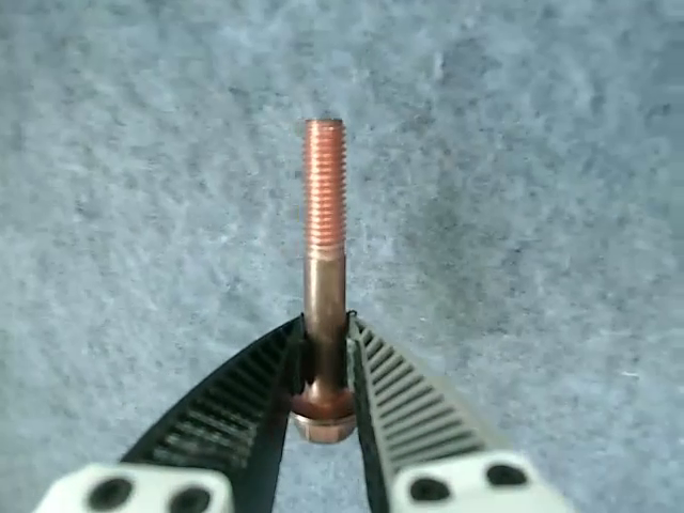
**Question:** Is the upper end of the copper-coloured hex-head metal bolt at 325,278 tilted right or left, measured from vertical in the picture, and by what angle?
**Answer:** left by 1°

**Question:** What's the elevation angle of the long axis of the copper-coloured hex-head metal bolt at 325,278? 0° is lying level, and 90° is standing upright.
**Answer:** 1°

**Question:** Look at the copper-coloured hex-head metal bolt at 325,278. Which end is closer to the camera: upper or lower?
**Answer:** upper

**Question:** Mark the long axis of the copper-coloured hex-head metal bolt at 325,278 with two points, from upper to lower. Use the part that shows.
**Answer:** 323,120 and 328,443

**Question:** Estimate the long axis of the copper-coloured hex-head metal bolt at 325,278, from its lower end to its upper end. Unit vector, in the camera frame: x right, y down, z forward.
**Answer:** [0.00, -0.93, -0.36]

